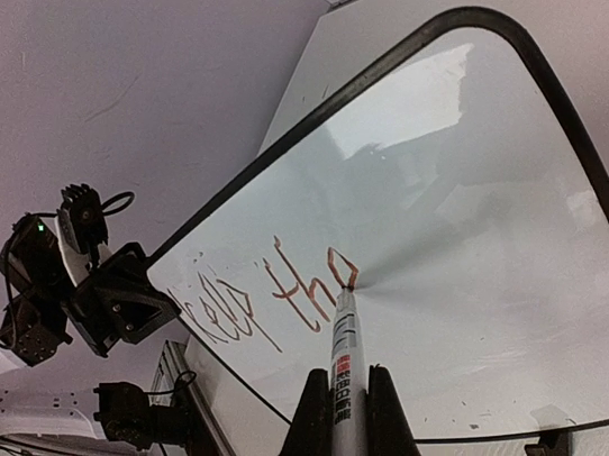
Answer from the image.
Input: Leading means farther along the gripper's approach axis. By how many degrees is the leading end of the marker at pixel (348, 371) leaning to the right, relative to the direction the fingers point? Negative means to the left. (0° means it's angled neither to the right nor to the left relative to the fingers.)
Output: -2
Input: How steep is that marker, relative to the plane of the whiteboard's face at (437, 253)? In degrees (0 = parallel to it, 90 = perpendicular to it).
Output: 52°
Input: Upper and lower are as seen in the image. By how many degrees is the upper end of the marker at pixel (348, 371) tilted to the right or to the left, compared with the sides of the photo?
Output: to the left by 3°
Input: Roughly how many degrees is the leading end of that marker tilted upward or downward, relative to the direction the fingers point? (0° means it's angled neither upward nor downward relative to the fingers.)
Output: downward by 24°
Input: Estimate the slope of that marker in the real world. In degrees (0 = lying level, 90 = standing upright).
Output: 33°
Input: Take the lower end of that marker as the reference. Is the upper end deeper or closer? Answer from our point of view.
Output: deeper
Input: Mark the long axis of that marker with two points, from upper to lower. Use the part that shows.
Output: (344, 288) and (352, 455)
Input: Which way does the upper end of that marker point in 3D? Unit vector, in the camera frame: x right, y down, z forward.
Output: x=0.09, y=-0.15, z=0.99
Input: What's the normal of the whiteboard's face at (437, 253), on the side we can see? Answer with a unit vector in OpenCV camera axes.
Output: x=-0.48, y=0.56, z=-0.67
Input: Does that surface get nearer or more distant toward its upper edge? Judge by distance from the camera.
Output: nearer
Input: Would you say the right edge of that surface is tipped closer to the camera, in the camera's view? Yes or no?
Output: yes
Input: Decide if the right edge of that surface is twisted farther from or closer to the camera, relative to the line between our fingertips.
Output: closer to the camera
